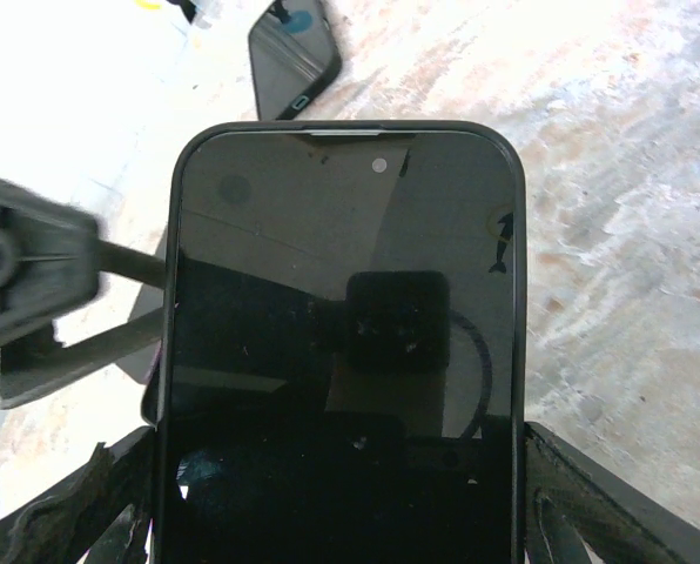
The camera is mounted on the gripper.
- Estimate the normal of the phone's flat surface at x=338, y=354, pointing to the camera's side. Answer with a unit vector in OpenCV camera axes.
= x=-0.03, y=-0.11, z=-0.99
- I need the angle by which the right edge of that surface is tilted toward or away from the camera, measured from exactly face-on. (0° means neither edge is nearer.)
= toward by 3 degrees
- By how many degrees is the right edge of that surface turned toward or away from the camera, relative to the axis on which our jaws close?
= toward by 4 degrees
